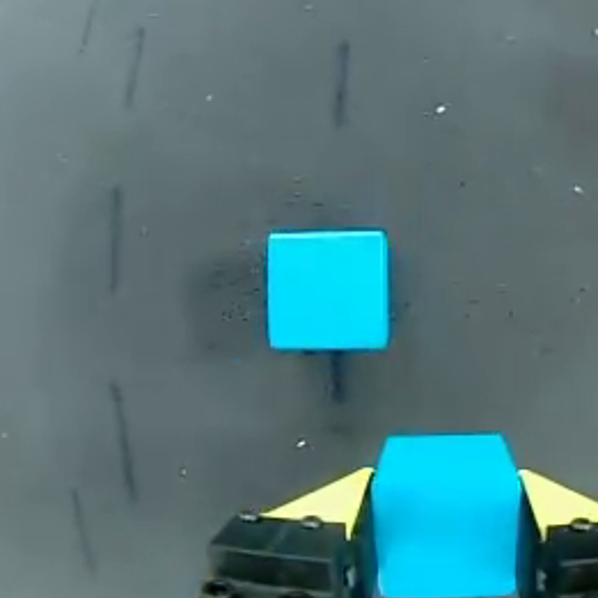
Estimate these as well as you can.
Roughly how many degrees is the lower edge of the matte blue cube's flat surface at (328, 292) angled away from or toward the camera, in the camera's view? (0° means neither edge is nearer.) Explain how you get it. Normal (right, down, forward): x=-0.23, y=0.01, z=-0.97
Result: Toward the camera by 1 degree
